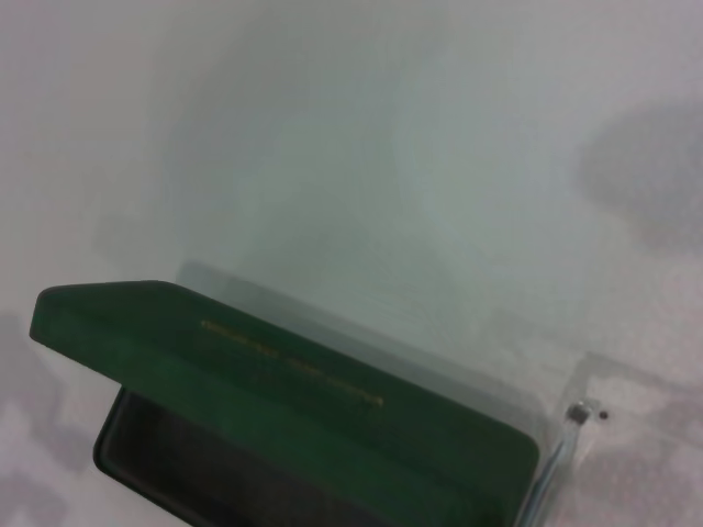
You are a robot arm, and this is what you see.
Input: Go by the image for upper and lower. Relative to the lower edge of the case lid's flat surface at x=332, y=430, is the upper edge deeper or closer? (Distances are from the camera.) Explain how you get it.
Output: Normal (right, down, forward): [0.29, -0.94, -0.19]
Result: deeper
